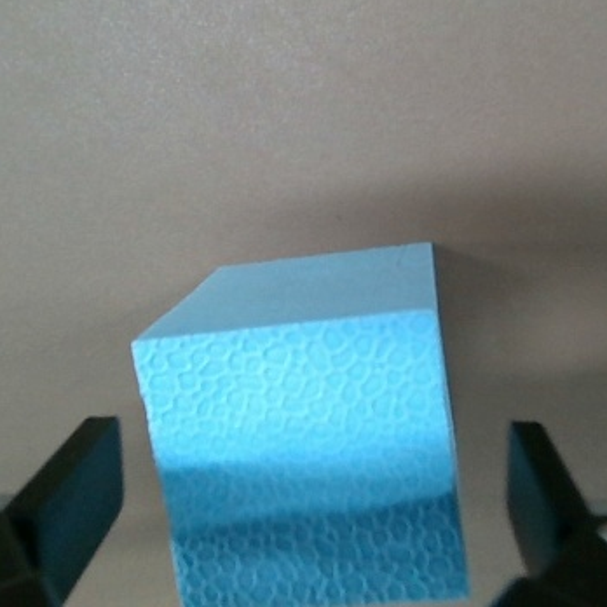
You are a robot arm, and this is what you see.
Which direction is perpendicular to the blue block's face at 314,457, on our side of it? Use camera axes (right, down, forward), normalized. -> (-0.16, 0.23, -0.96)
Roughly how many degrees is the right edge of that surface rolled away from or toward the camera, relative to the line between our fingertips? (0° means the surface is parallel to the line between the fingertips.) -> 5° toward.
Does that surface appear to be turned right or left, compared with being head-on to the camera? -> Left.
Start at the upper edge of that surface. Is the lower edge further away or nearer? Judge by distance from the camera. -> Further away.
